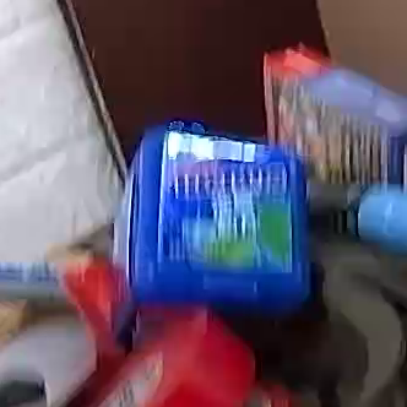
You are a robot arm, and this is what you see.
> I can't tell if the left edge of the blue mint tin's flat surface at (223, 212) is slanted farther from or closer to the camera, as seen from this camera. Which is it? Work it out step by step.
Normal (right, down, forward): (0.21, -0.46, -0.86)
Result: Closer to the camera.
